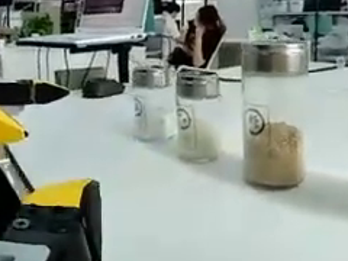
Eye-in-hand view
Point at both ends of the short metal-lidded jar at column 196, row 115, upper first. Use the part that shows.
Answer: column 195, row 68 and column 198, row 162
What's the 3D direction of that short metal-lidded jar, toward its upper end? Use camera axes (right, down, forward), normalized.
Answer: [-0.03, -0.96, -0.27]
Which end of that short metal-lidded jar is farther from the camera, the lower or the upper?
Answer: lower
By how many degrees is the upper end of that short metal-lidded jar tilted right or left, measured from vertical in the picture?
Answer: left by 2°
